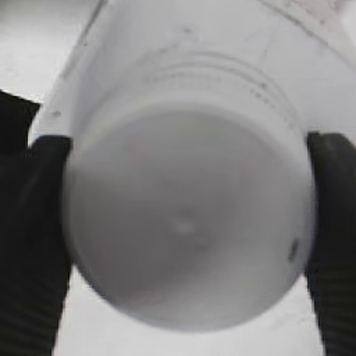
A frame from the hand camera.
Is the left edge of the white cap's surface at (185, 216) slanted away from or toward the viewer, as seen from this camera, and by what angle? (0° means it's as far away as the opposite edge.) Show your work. Normal (right, down, forward): (-0.04, 0.41, -0.91)
Result: 2 deg away.
